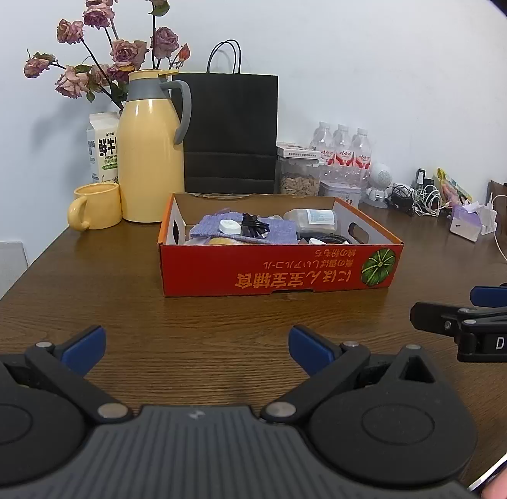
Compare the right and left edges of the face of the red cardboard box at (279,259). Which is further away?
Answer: Right.
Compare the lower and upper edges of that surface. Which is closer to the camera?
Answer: Upper.
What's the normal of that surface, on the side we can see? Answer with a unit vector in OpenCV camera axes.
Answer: x=0.19, y=0.48, z=-0.86
